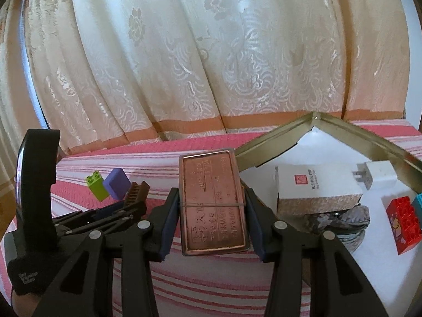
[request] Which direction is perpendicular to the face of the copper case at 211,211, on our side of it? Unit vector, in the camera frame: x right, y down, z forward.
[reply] (-0.09, -0.55, -0.83)
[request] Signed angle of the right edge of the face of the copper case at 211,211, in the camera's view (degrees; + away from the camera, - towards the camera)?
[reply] -5
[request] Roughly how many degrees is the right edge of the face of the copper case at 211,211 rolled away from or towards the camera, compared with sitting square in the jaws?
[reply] 5° towards the camera
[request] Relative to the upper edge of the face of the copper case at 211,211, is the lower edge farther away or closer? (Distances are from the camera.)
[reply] closer
